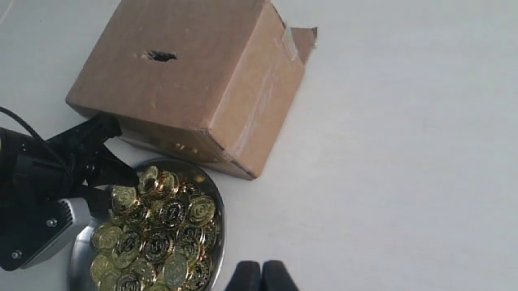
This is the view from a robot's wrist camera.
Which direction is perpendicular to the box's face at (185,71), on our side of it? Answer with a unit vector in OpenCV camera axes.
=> x=-0.41, y=-0.45, z=-0.79
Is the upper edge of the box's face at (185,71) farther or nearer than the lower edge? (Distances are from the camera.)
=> farther
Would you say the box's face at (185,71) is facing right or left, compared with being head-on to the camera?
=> left
